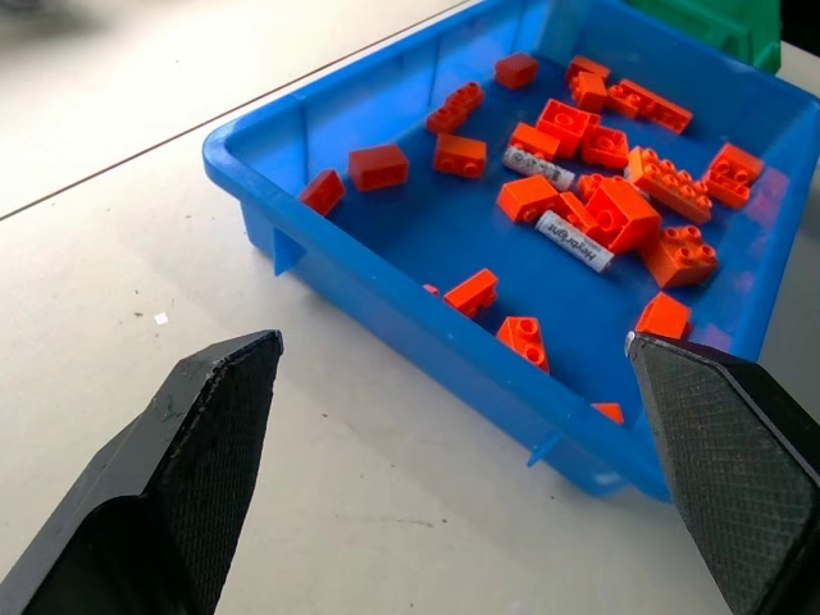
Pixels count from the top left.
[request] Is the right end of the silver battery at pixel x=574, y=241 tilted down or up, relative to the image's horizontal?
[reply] down
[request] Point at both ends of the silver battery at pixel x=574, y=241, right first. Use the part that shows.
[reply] x=608, y=265 and x=540, y=217
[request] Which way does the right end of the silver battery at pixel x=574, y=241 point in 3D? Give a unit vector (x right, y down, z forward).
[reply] (0.74, 0.62, -0.25)
